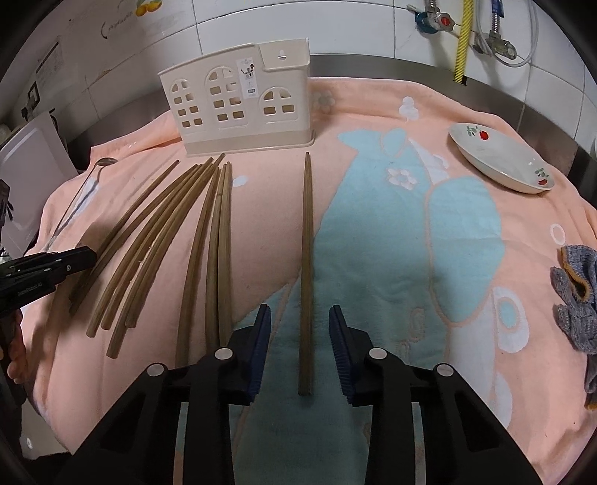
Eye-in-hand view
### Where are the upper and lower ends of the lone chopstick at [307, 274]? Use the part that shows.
[307, 152] and [305, 396]

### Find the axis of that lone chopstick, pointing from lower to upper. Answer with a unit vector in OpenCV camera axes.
[0.03, -0.75, 0.66]

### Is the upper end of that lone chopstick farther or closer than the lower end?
farther

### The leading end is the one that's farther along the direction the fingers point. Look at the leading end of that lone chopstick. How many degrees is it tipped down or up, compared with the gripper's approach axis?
up by 37 degrees

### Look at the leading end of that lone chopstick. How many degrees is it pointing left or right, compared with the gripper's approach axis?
right by 2 degrees

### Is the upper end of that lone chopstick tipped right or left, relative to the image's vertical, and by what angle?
right by 1 degree

